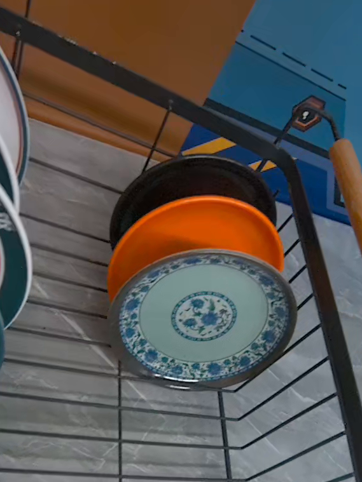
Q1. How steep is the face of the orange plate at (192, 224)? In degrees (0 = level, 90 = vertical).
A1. 68°

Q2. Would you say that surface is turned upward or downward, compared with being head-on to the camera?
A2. down

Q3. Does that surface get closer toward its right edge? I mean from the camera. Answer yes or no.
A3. no

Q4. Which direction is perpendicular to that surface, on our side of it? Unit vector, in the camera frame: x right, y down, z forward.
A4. x=0.17, y=0.43, z=-0.89

